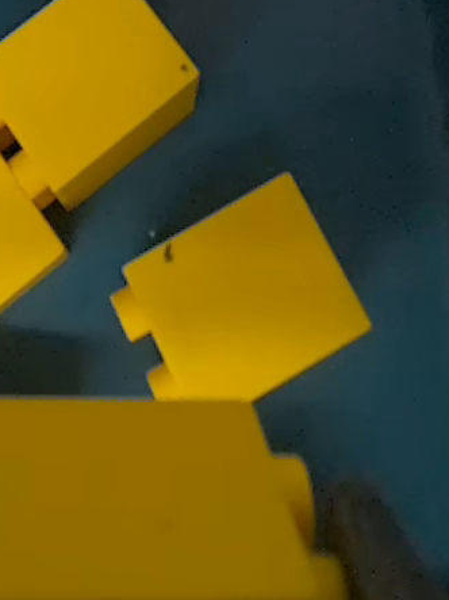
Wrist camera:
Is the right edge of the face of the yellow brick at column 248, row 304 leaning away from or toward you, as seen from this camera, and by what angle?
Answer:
away by 6°
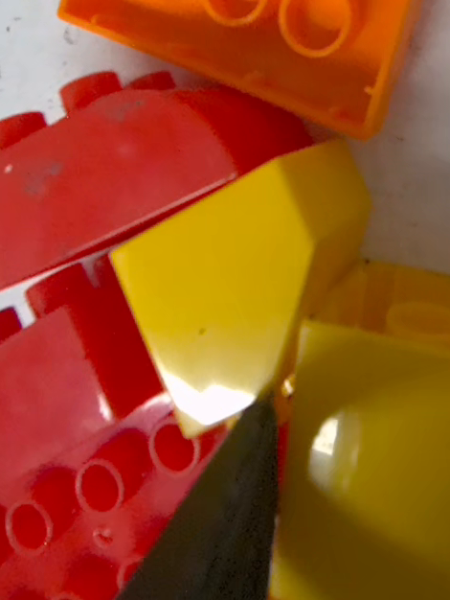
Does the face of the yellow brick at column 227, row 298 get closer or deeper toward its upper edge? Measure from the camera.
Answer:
closer
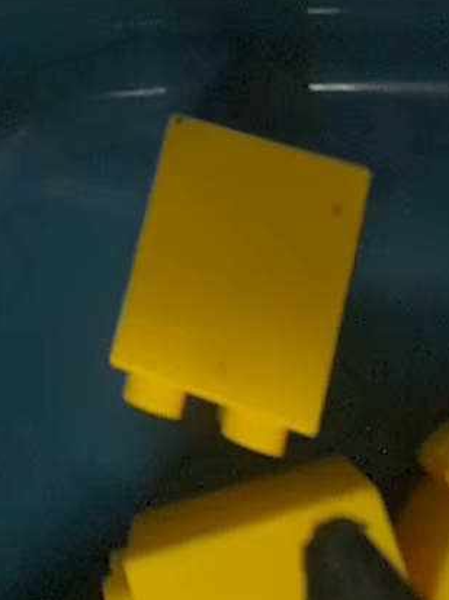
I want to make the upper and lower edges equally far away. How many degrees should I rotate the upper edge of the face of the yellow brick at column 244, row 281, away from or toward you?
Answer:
turn it toward me by 1°
